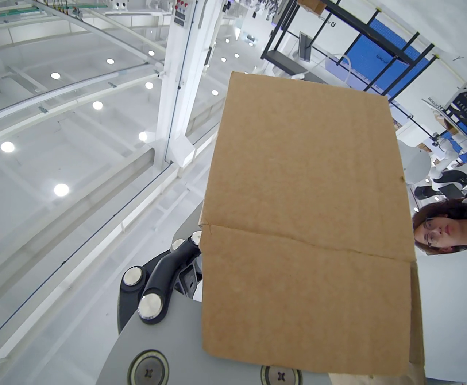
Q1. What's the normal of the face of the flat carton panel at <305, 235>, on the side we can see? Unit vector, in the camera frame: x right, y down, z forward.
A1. [0.04, -0.33, -0.94]

